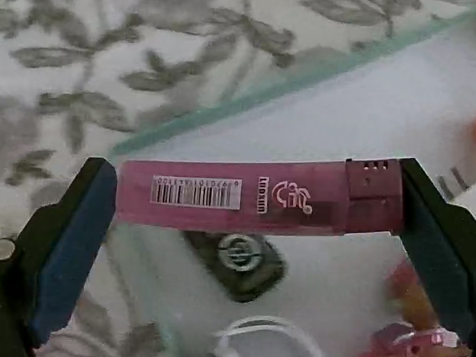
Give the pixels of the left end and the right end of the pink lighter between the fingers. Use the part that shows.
(115, 190) and (402, 198)
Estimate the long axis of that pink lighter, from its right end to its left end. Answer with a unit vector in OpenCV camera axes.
[-0.97, -0.03, 0.22]
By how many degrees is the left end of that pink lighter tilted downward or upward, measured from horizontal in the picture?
2 deg upward
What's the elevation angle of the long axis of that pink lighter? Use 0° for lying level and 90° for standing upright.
13 deg
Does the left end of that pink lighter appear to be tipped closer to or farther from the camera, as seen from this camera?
farther from the camera
